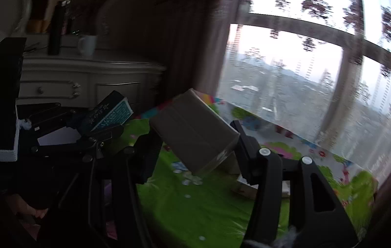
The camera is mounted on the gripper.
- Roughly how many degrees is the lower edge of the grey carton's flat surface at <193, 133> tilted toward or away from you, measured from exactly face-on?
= Toward me by 12°.
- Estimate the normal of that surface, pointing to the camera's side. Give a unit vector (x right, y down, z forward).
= (-0.12, -0.27, -0.95)
